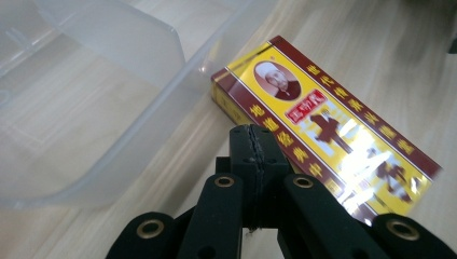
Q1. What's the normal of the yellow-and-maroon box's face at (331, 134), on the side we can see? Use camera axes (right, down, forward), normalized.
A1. x=0.02, y=-0.42, z=-0.91

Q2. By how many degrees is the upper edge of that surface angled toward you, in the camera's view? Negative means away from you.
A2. -26

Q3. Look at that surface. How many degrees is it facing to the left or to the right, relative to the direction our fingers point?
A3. To the right by 1°

